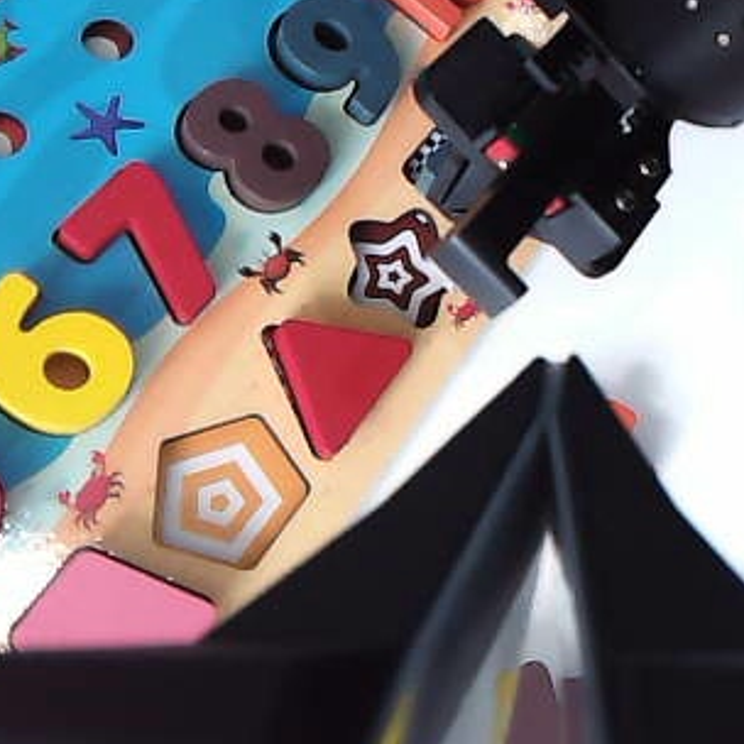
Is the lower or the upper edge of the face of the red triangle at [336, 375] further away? the upper edge
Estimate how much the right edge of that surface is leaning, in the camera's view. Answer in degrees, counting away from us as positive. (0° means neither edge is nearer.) 18
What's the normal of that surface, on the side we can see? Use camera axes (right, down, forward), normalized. [0.34, -0.21, -0.92]
